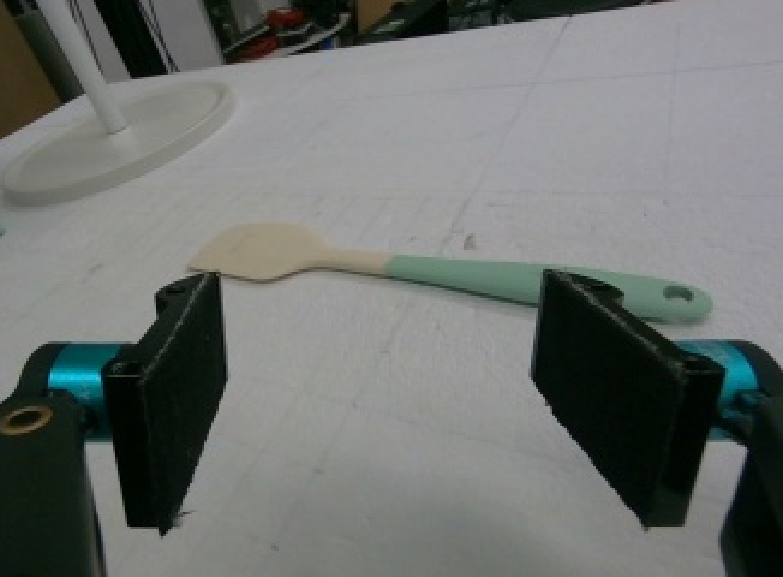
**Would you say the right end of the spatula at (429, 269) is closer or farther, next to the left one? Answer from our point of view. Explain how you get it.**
Ends: right (713, 303); left (191, 240)
Axis, left to right (right, down, forward): x=0.87, y=0.13, z=-0.47
Result: Closer.

